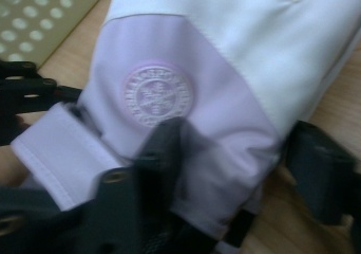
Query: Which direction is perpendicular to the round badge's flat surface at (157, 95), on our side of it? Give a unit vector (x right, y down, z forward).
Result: [-0.26, 0.22, -0.94]
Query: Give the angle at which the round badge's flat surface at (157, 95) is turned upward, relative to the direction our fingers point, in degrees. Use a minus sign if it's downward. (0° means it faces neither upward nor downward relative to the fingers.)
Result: 5
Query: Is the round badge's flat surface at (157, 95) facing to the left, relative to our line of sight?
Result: Yep
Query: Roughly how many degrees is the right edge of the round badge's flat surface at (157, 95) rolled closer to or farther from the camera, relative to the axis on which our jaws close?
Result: 8 deg closer to the camera
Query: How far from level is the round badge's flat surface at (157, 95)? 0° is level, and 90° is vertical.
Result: 38 deg
